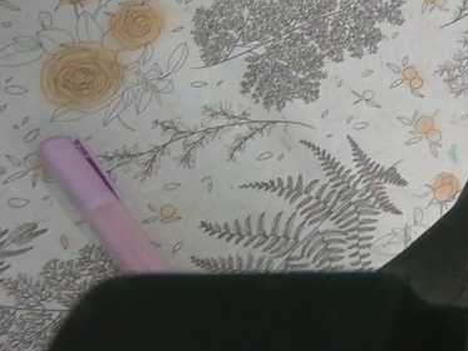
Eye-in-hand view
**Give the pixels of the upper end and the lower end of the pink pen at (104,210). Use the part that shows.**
(53,137) and (151,279)

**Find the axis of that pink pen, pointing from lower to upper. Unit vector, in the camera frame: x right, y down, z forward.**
[-0.52, -0.84, 0.14]

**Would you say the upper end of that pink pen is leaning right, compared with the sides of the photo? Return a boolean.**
false

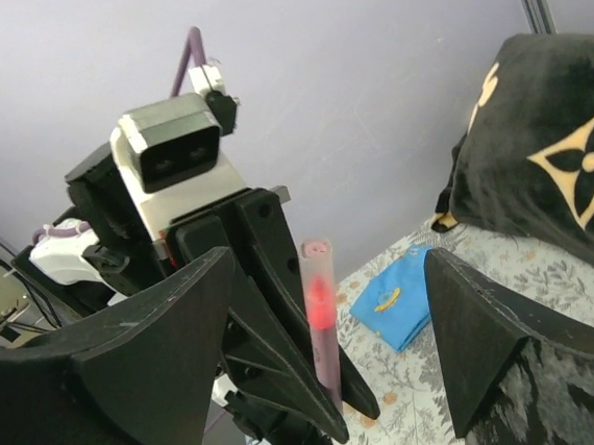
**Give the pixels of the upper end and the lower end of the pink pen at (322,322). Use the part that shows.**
(313,240) and (332,413)

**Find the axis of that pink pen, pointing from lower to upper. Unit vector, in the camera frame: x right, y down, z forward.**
[-0.10, -0.80, -0.60]

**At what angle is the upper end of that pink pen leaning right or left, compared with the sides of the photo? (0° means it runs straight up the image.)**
left by 6 degrees

